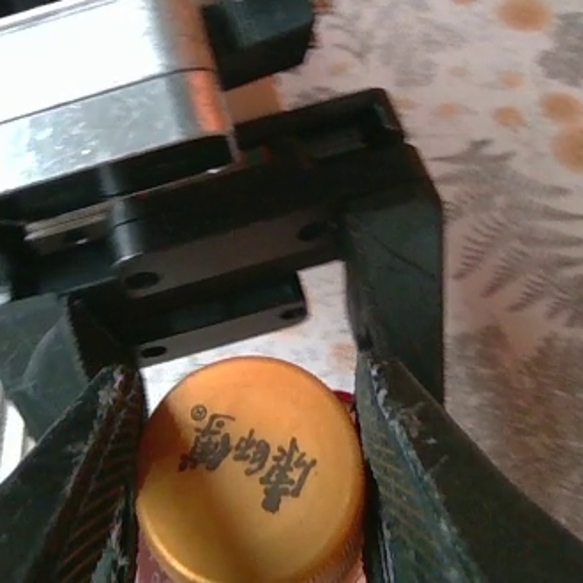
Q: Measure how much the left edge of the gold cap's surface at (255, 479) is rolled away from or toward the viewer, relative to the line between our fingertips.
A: 8 degrees away
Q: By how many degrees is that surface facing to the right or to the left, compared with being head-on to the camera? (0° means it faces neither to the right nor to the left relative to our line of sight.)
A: 7 degrees left
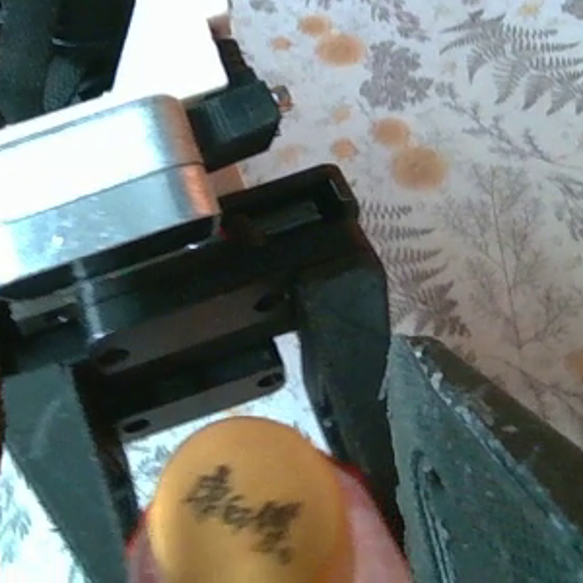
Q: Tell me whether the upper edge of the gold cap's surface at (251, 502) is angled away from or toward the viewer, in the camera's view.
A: Away
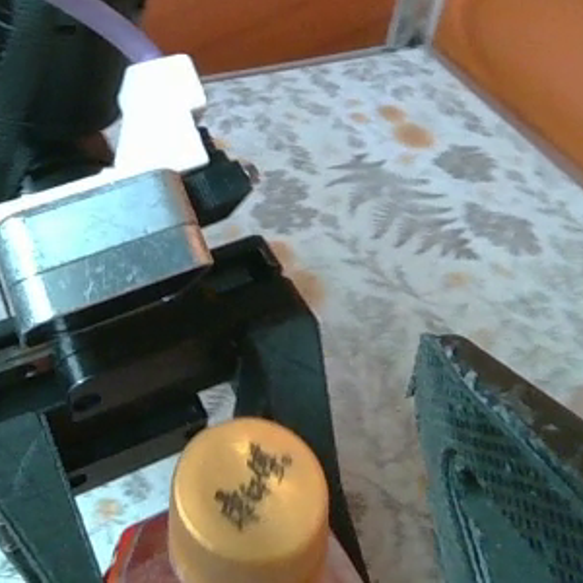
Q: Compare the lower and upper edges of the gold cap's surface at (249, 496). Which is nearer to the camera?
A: Lower
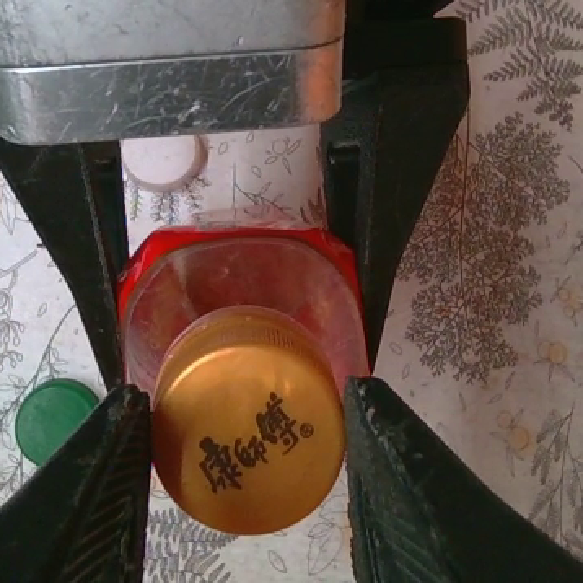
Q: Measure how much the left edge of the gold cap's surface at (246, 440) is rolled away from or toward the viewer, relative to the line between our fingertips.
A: 0 degrees
